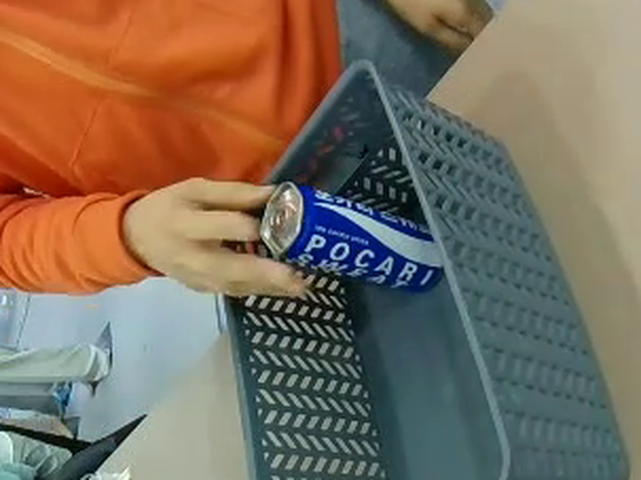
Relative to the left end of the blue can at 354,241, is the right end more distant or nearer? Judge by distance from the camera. more distant
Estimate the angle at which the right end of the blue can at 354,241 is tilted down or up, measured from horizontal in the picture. down by 17 degrees
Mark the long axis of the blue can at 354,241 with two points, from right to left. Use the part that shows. 443,270 and 264,214
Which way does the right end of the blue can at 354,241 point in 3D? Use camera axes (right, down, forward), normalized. [0.81, 0.23, 0.53]
